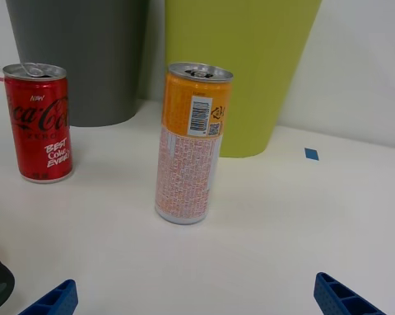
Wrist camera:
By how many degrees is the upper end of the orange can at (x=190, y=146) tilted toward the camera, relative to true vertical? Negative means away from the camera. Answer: 1
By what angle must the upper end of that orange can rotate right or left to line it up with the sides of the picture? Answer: Turn it 8° left
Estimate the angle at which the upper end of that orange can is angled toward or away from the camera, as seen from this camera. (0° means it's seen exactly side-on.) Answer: 27° toward
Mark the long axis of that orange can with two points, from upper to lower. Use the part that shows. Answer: (x=202, y=63) and (x=179, y=223)
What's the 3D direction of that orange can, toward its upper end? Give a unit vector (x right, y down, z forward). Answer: x=0.14, y=-0.88, z=-0.45
